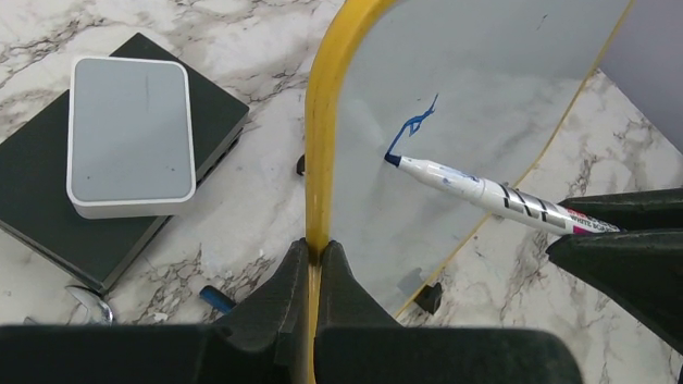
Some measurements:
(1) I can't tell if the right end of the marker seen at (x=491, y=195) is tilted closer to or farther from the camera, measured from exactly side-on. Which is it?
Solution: farther
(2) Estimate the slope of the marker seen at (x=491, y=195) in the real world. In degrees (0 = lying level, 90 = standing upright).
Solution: 6 degrees
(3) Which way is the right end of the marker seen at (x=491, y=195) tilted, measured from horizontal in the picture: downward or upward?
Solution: down
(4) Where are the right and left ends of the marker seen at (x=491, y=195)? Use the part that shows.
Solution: (x=614, y=241) and (x=385, y=157)
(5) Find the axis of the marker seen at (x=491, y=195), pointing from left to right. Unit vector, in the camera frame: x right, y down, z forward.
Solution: x=0.94, y=0.33, z=0.12
